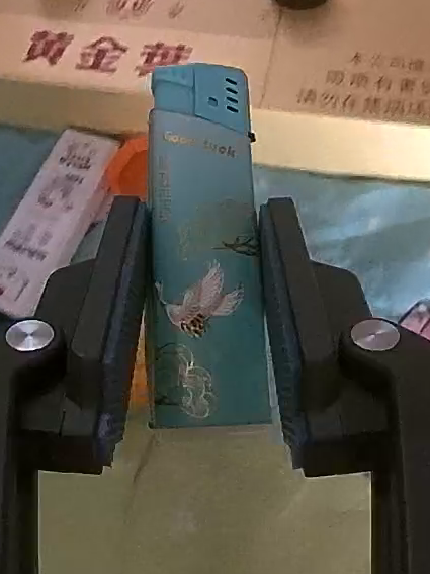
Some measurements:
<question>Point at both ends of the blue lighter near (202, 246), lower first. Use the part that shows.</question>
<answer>(205, 426) and (200, 64)</answer>
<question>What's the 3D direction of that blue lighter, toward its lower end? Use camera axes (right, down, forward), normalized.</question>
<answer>(0.02, 0.96, -0.28)</answer>
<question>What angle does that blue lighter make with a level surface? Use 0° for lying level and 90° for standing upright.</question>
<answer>7 deg</answer>
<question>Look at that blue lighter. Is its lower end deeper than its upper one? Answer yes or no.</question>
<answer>No</answer>
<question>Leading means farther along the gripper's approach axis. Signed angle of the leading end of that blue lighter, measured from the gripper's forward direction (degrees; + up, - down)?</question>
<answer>38</answer>
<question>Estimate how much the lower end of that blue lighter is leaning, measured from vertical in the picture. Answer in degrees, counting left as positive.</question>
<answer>-1</answer>
